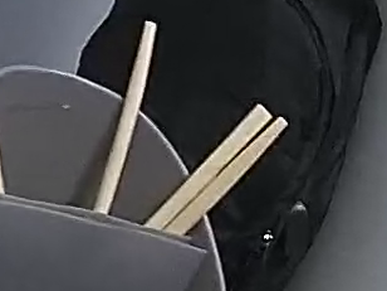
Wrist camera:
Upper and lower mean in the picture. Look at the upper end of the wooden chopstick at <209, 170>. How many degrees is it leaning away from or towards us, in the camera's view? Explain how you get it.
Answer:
Ends: upper <266, 109>; lower <150, 230>
Axis, lower to upper (right, down, forward): x=0.71, y=-0.70, z=0.05
Result: Away by 3 deg.
